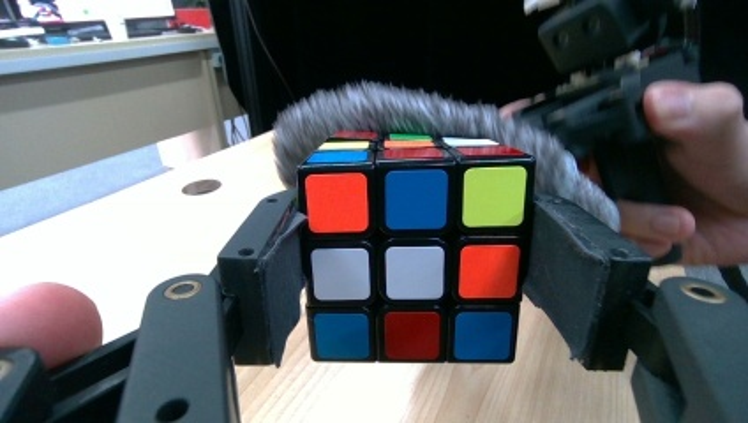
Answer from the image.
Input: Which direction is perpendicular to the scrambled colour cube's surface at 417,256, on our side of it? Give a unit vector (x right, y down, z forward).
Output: [-0.05, 0.29, -0.96]
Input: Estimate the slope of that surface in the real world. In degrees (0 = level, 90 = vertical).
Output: 78°.
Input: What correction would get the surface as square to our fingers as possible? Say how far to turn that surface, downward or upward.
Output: Turn it down by 2°.
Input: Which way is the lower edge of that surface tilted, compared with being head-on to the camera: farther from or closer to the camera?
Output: Farther.
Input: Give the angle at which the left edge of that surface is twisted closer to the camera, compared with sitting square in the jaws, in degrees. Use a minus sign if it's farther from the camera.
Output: -3
